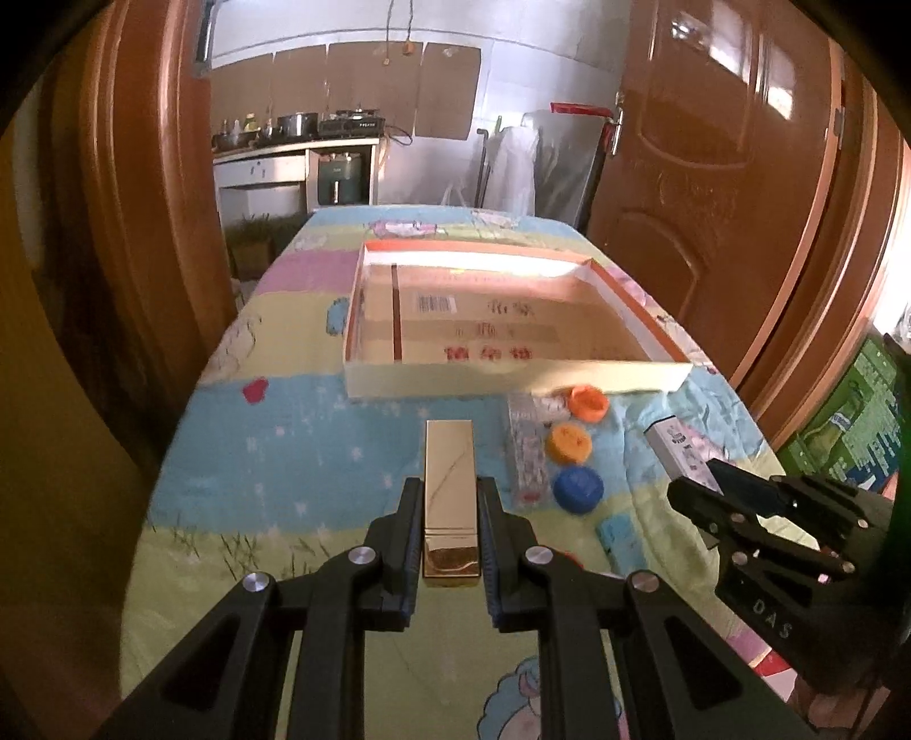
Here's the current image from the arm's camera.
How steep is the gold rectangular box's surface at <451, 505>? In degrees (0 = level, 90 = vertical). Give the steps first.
Normal (right, down, forward): x=-0.01, y=-0.67, z=-0.75
Up: x=0.12, y=-0.75, z=-0.64
Result: 11°
